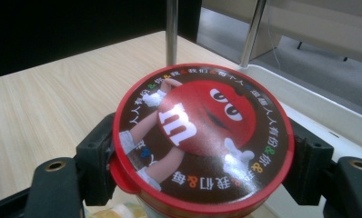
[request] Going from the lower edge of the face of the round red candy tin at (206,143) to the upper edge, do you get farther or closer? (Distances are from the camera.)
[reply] Farther.
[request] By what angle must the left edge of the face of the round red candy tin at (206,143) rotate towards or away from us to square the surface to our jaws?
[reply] Turn it away from us by 1°.
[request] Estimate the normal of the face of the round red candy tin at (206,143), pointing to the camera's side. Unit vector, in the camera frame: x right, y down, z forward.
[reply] [0.05, -0.60, -0.80]
